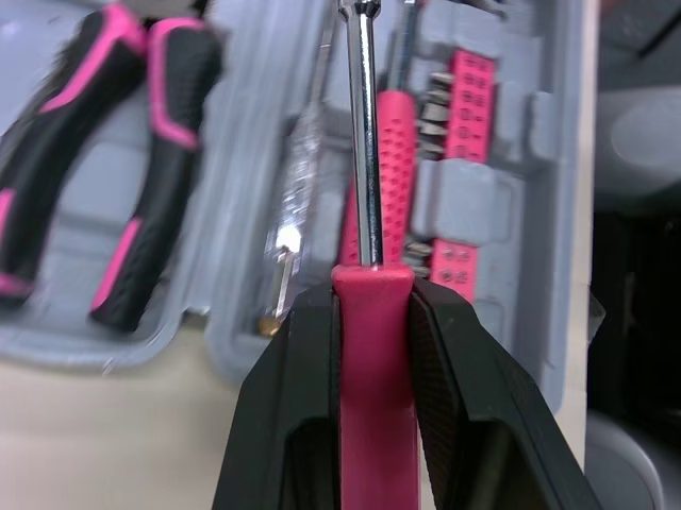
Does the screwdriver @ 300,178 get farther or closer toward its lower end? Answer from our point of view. closer
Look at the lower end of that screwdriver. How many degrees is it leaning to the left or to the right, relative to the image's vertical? 11° to the left
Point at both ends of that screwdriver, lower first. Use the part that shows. 269,336 and 334,0
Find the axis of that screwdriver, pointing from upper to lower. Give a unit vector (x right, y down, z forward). (-0.17, 0.97, -0.16)
